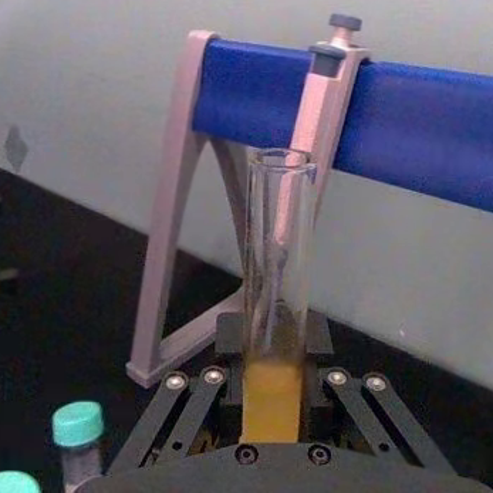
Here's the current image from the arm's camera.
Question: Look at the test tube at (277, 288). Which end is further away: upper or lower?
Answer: The lower end

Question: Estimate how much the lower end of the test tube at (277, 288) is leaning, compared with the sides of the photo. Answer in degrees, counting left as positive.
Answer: 2

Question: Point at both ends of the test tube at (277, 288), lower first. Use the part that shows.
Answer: (272, 442) and (282, 149)

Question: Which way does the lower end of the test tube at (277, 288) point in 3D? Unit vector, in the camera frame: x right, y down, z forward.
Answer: x=-0.02, y=0.91, z=0.40

